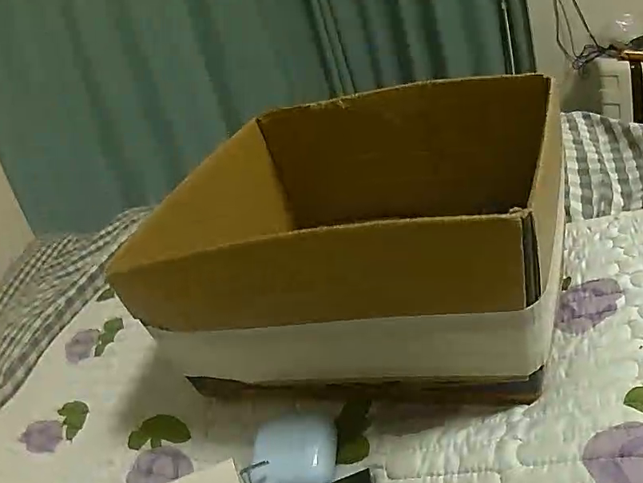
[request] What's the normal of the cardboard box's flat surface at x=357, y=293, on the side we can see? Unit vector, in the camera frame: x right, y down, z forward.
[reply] [-0.32, 0.58, -0.75]
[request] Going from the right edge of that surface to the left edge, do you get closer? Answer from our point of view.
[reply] no
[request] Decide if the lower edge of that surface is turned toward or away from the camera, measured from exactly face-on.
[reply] away
